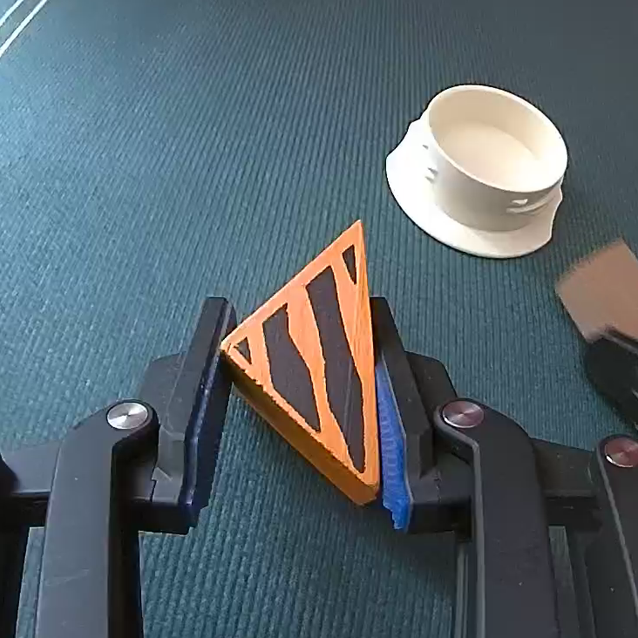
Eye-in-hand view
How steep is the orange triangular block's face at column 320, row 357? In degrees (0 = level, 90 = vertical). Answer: 5°
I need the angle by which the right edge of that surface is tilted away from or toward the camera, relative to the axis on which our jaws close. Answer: 0°
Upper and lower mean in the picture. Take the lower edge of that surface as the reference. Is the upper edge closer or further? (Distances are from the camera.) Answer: Further
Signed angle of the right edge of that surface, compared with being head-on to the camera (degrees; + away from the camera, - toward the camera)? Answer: 2
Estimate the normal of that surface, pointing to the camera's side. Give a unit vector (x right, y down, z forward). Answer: (0.04, -0.41, -0.91)
